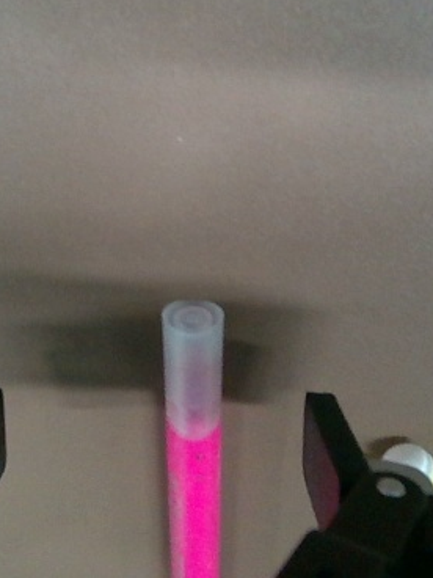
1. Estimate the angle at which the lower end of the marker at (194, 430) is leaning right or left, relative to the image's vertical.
0°
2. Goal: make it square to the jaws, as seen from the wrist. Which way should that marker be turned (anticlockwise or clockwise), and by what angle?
turn it anticlockwise by 1°
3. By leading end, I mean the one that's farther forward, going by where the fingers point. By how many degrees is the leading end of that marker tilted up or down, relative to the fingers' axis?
down by 70°
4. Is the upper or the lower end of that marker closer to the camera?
upper
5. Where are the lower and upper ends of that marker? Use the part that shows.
(193, 577) and (195, 302)
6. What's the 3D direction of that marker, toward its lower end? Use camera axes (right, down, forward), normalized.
(-0.02, 0.84, 0.54)
